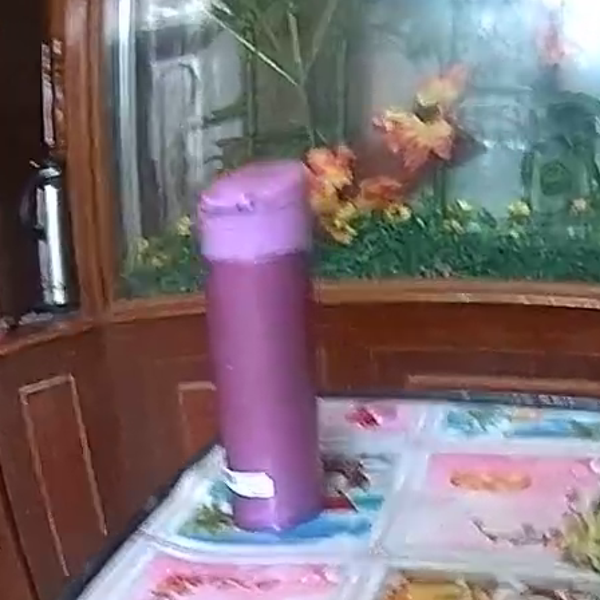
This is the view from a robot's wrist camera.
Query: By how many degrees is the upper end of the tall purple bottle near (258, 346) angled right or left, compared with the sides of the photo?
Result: left by 4°
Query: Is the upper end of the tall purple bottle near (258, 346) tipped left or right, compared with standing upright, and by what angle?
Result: 0°
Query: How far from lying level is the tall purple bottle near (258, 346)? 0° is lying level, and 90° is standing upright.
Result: 90°
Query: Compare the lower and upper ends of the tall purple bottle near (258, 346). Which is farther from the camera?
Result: lower
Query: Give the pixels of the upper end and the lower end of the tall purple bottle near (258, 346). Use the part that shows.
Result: (251, 164) and (276, 531)
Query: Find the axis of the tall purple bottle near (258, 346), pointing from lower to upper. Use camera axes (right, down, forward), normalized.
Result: [-0.07, -0.98, -0.19]
